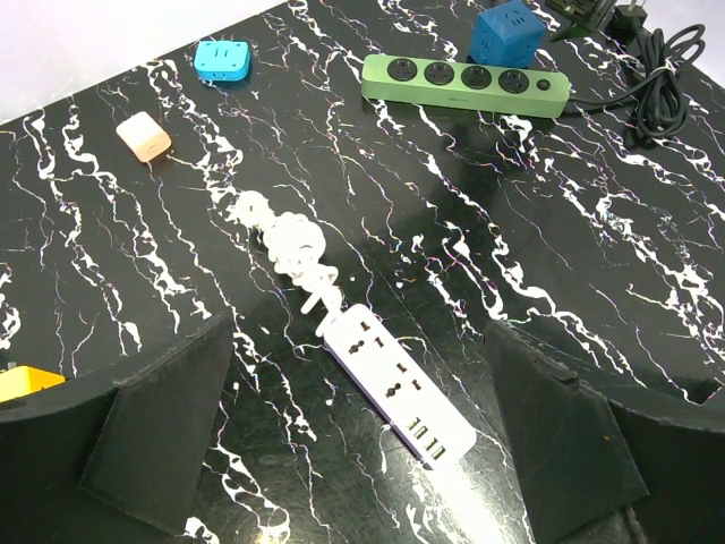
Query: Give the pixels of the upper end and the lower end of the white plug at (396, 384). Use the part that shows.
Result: (338, 316) and (459, 458)
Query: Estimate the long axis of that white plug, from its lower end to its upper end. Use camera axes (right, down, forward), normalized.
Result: (-0.64, -0.73, 0.22)
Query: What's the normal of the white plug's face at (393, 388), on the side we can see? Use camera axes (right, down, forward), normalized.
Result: (0.03, -0.31, -0.95)
